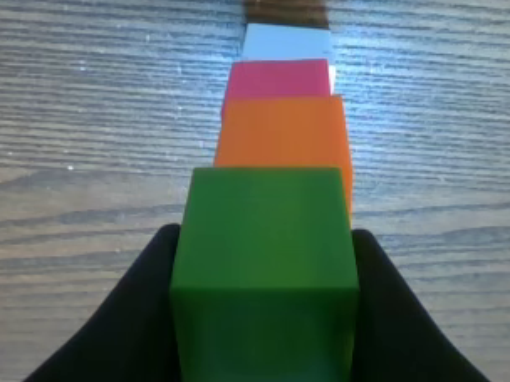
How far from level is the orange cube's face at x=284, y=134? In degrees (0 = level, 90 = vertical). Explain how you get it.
Normal (right, down, forward): (-0.12, -0.65, -0.75)
Up: (-0.05, 0.62, -0.79)
Result: 79 degrees
